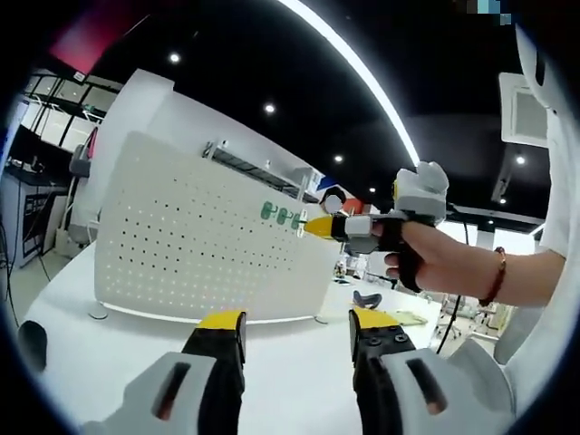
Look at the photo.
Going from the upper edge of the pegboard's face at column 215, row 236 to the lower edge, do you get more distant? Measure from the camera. Yes.
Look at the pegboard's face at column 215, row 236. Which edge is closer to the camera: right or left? Left.
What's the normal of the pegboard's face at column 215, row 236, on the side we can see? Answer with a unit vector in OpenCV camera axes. (0.62, 0.11, -0.78)
